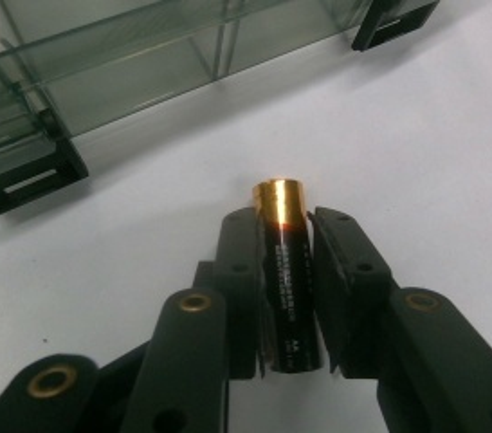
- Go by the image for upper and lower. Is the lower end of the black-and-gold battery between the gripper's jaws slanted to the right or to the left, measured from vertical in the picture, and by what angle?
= to the right by 5°
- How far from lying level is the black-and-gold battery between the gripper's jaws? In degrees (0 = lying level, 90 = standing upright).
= 2°
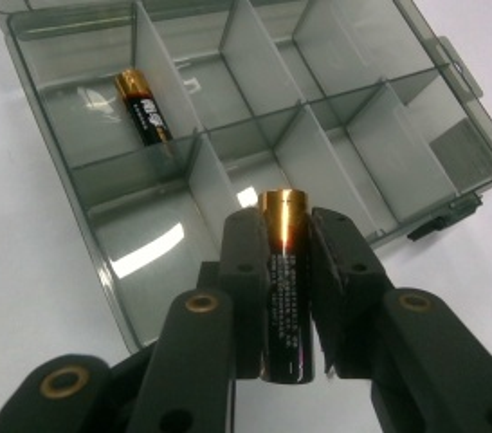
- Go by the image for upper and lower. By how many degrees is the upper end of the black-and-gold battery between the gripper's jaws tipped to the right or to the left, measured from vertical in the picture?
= 0°
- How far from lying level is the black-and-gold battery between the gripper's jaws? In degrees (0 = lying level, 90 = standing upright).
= 6°
